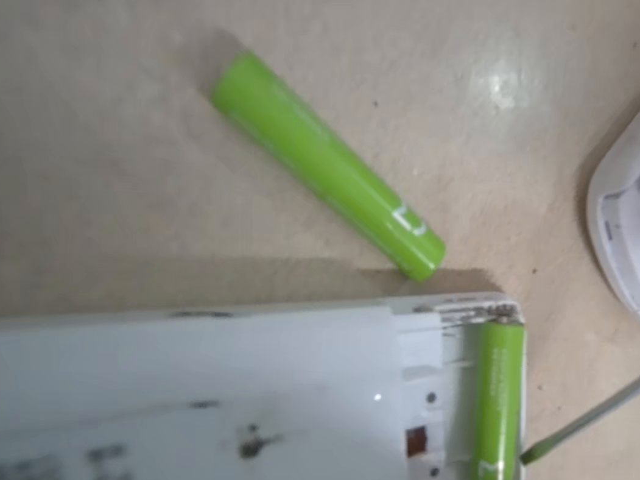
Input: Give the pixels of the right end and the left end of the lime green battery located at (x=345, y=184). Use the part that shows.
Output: (x=436, y=269) and (x=224, y=72)
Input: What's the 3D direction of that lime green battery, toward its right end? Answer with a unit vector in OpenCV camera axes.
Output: (0.78, 0.63, 0.07)
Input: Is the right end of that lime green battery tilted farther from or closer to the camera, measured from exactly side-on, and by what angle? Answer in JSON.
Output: {"direction": "farther", "degrees": 3}
